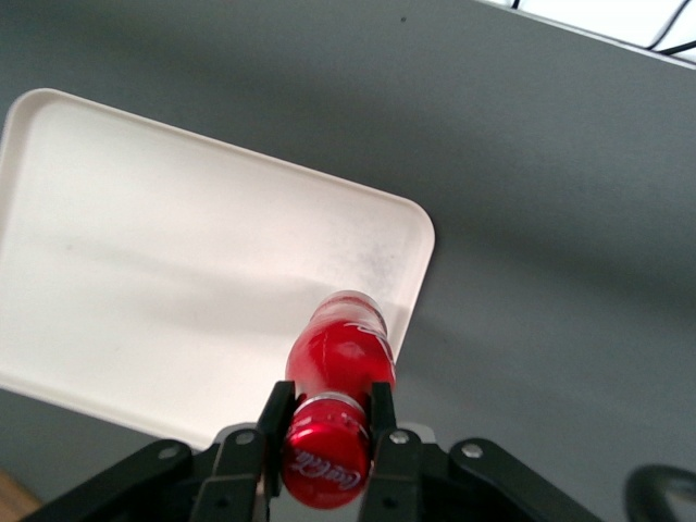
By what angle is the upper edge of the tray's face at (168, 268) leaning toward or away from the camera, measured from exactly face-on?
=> toward the camera by 6 degrees
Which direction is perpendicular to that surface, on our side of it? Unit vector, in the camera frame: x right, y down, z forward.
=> [-0.03, 0.08, -1.00]
